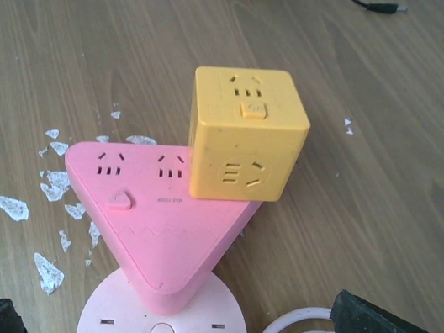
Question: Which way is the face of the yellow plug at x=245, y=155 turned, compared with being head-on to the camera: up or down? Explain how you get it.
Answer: Normal (right, down, forward): (0.07, 0.68, -0.73)
Result: Down

